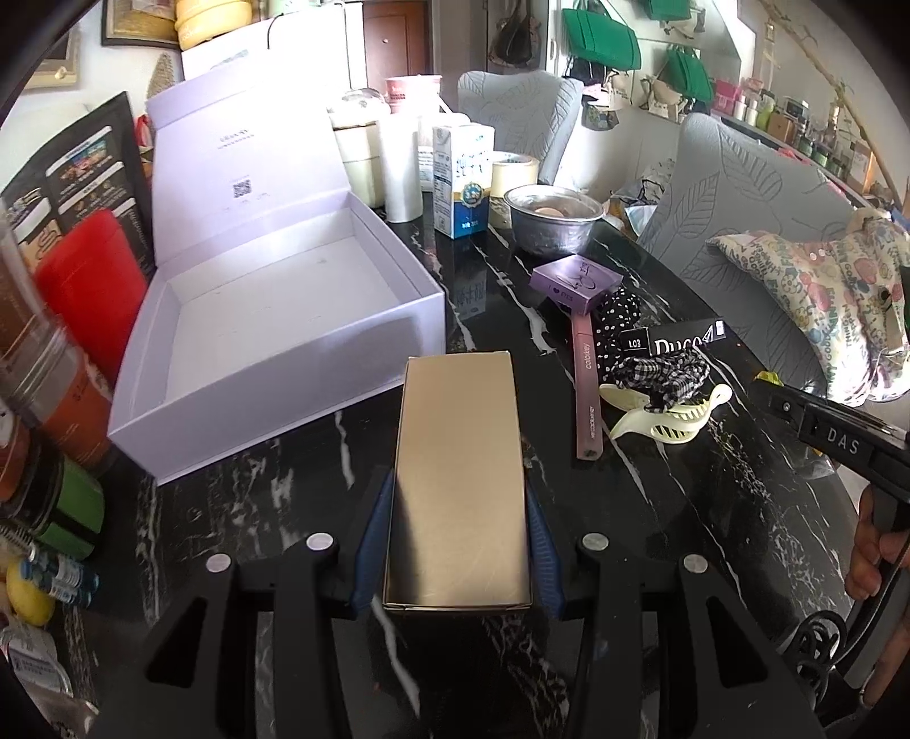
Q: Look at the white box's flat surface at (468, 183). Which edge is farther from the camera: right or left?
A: The right edge.
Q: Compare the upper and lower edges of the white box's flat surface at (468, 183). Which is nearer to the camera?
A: The upper edge.
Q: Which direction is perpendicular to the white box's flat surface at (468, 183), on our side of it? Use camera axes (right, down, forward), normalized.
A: (0.53, 0.63, -0.57)
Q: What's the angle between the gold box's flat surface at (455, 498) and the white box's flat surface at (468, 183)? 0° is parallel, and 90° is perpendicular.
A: 90 degrees.
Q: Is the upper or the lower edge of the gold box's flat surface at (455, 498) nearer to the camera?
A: The lower edge.
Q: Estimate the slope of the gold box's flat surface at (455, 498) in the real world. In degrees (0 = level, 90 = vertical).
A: 6 degrees.
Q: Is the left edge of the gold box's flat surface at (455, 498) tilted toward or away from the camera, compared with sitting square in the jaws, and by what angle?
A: 6 degrees away from the camera.
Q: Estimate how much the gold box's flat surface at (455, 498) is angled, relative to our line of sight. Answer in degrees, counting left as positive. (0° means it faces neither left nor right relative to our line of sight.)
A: 5
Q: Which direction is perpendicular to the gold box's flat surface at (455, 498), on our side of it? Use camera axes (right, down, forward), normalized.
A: (-0.09, -0.63, -0.77)
